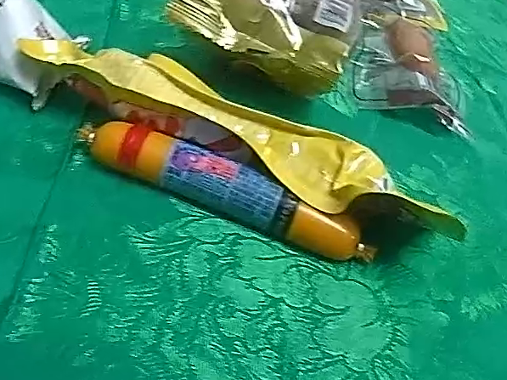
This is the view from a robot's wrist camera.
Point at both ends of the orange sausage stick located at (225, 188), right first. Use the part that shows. (360, 258) and (84, 128)
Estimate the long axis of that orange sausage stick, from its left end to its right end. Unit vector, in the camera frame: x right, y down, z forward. [0.91, 0.42, -0.02]
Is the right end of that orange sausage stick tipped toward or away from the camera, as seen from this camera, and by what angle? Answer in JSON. {"direction": "toward", "degrees": 4}
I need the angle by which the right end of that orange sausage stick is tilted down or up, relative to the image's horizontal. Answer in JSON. {"direction": "down", "degrees": 25}
